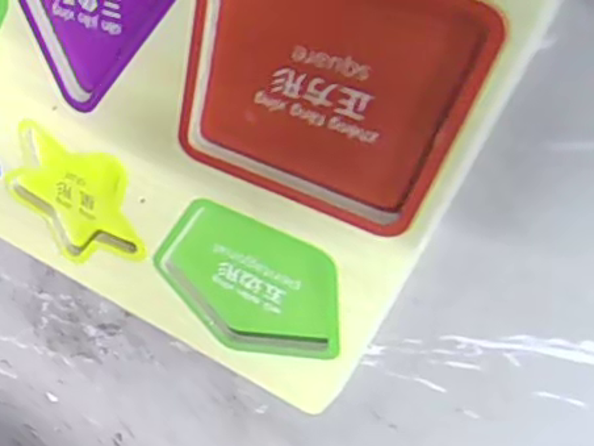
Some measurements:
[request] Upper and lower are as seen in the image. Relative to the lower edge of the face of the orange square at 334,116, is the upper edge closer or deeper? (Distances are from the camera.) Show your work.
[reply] Normal (right, down, forward): [-0.51, 0.58, -0.64]
Result: Closer.
